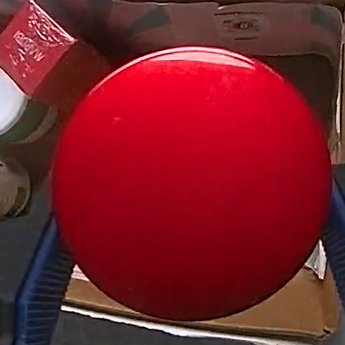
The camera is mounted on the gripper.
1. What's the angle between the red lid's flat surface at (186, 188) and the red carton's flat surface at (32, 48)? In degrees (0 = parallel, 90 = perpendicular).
13 deg
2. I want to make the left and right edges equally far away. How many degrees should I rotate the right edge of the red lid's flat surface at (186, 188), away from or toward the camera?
Turn it 3 deg away from the camera
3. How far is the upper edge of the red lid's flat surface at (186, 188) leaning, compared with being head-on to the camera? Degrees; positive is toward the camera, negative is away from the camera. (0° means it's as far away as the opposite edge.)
7
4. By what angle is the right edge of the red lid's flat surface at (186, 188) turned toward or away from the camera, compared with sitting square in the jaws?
1 deg toward the camera
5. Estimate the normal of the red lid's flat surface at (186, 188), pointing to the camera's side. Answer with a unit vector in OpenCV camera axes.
(-0.07, 0.10, -0.99)
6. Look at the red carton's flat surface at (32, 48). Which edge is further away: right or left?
The left edge
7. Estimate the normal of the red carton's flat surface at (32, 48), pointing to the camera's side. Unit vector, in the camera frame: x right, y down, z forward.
(-0.25, -0.04, -0.97)
